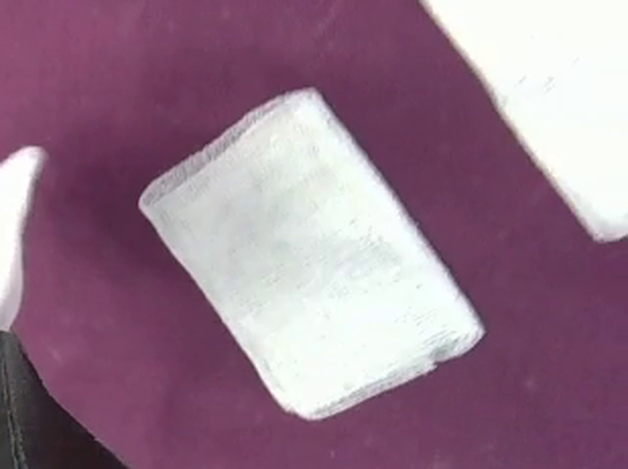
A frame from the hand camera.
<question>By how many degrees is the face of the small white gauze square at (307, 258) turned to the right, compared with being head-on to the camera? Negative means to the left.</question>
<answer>-12</answer>
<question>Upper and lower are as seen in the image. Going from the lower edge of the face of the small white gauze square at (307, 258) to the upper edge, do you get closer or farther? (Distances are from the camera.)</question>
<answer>Closer.</answer>
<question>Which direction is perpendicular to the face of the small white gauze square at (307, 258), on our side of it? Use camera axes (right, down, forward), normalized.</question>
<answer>[-0.19, 0.28, -0.94]</answer>
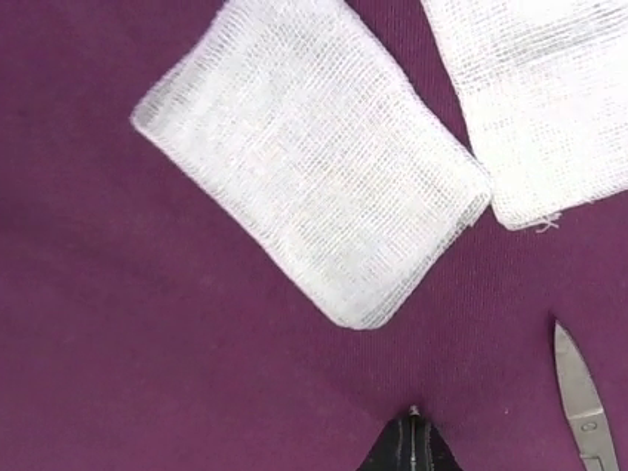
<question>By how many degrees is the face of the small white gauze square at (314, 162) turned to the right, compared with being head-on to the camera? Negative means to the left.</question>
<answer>-9</answer>
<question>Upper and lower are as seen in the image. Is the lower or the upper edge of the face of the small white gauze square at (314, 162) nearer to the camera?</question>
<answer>Upper.</answer>
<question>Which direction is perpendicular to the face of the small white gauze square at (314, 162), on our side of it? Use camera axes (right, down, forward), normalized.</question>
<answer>[-0.14, 0.50, -0.86]</answer>
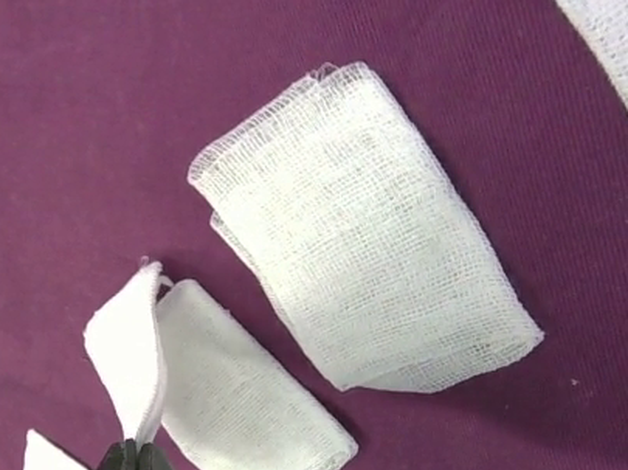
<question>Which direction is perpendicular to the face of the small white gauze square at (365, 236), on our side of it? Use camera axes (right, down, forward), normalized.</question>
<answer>[-0.38, 0.27, -0.89]</answer>
